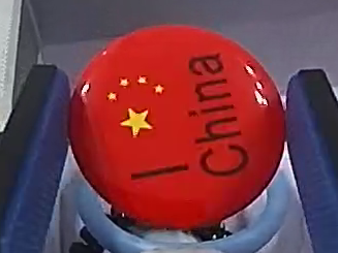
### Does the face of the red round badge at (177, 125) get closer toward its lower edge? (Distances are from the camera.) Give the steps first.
Normal (right, down, forward): [-0.04, -0.34, -0.94]
Result: yes

